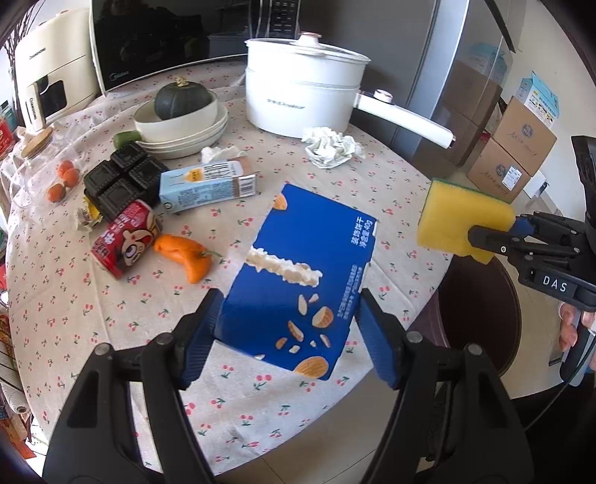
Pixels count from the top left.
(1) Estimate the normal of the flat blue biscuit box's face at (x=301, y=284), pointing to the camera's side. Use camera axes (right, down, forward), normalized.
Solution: x=0.09, y=-0.36, z=-0.93
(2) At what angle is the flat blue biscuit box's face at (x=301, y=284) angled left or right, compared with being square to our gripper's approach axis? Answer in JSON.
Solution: {"direction": "right", "degrees": 3}
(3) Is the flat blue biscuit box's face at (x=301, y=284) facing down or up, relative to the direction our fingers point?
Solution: Up.
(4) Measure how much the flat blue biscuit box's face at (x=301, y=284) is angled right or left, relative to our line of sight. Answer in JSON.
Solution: {"direction": "right", "degrees": 6}
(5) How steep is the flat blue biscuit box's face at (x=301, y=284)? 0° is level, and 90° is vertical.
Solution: 13°.
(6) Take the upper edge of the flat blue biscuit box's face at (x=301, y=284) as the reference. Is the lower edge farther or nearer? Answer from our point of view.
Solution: Nearer.
